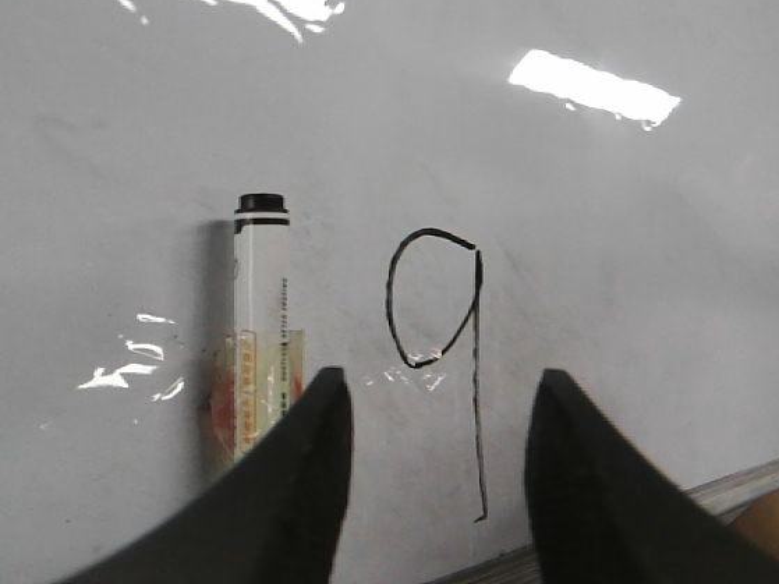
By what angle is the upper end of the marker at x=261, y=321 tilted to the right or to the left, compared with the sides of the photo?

0°

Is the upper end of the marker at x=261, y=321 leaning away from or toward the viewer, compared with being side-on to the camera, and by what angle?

1° away

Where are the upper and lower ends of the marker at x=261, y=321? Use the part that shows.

x=261, y=194 and x=261, y=455

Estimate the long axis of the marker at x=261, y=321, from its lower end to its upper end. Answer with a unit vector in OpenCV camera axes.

[-0.03, -1.00, 0.04]

